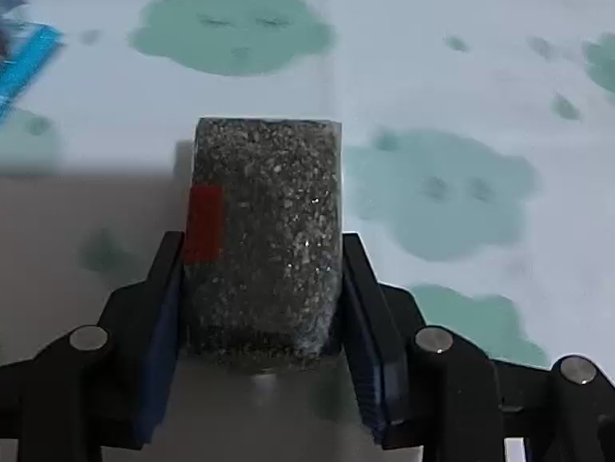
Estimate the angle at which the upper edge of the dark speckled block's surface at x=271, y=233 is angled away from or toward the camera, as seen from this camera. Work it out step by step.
Normal (right, down, forward): (0.05, -0.38, -0.92)
Result: away from the camera by 22 deg
